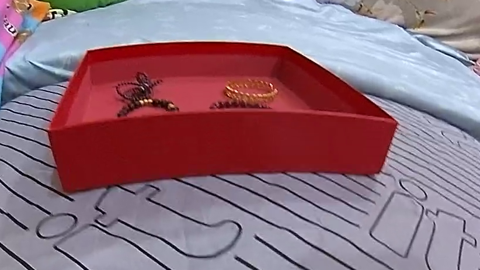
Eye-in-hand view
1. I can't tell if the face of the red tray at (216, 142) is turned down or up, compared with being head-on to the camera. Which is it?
Down.
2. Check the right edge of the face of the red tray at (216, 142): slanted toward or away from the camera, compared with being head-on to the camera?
Away from the camera.
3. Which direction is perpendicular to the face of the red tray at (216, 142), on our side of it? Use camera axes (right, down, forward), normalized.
x=0.25, y=0.47, z=-0.85
